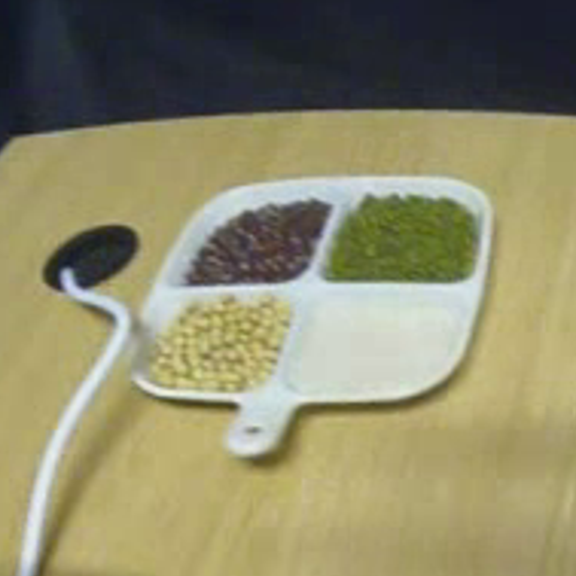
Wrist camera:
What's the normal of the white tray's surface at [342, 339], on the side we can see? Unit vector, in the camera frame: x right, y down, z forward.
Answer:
x=-0.26, y=-0.71, z=-0.66
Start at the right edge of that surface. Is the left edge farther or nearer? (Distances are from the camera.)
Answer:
farther
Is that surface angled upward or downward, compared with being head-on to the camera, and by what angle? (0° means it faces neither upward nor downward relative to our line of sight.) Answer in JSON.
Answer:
{"direction": "up", "degrees": 43}
